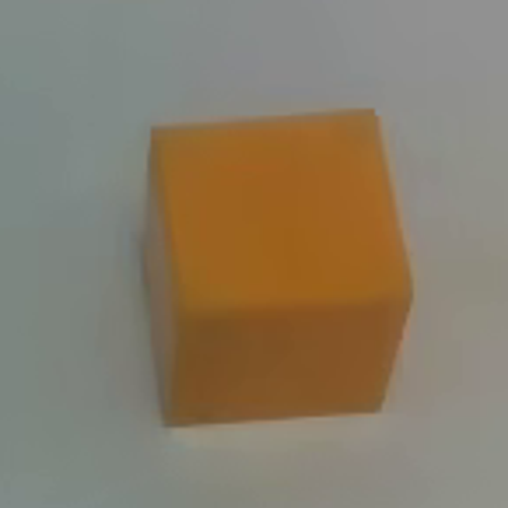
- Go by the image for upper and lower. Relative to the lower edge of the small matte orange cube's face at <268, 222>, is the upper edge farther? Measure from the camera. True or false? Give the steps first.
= Normal (right, down, forward): [0.08, -0.56, -0.83]
Result: true
